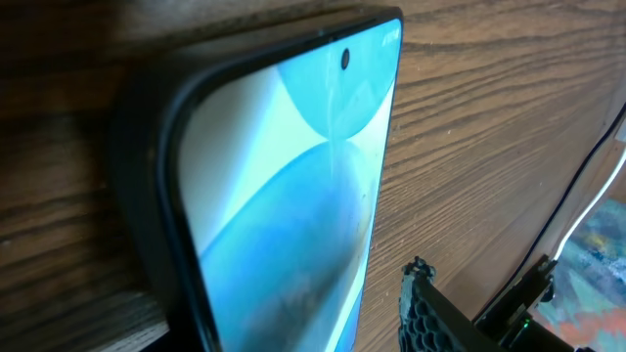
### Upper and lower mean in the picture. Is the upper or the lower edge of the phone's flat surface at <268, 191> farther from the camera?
Lower

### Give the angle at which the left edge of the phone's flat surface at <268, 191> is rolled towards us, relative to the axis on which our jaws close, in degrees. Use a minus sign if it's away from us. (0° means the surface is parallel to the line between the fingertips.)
47

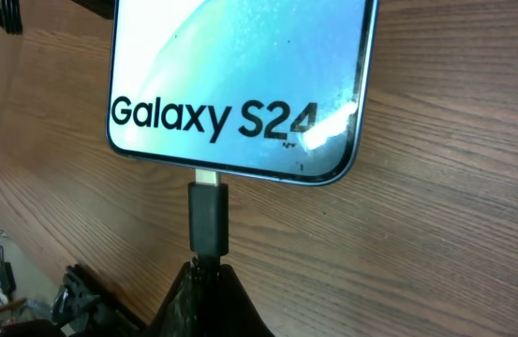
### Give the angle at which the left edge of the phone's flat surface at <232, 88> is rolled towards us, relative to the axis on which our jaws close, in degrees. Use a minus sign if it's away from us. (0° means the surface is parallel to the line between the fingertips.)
-23

